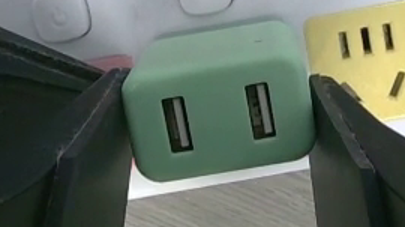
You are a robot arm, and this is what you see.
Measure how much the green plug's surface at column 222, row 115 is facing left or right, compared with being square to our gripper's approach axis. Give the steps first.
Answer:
Normal (right, down, forward): x=-0.06, y=0.26, z=-0.96
Fingers: x=0.03, y=-0.86, z=0.51
Result: Left by 1°.
